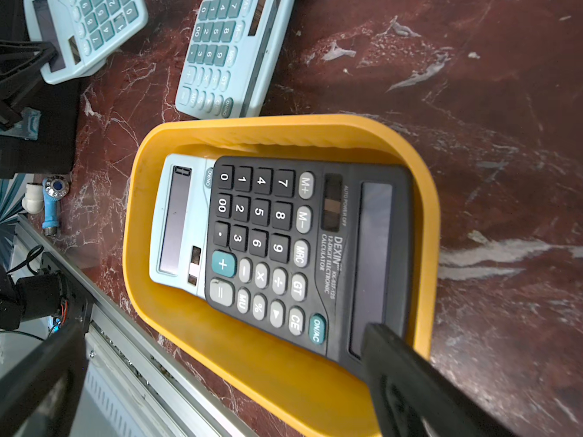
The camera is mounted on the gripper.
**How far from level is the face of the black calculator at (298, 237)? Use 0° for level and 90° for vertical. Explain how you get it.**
Normal (right, down, forward): (-0.37, 0.08, -0.93)
Up: (-0.45, 0.03, -0.89)
Result: 6°

